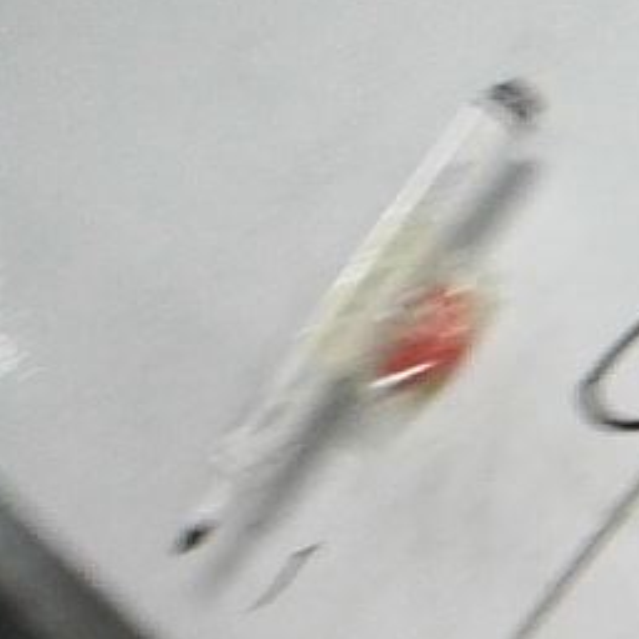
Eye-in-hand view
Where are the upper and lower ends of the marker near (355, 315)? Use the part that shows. (522, 81) and (184, 553)
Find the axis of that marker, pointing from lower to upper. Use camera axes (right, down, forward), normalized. x=0.57, y=-0.82, z=0.09
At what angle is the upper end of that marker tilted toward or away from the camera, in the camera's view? away from the camera by 6°
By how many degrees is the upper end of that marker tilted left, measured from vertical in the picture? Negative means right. -36
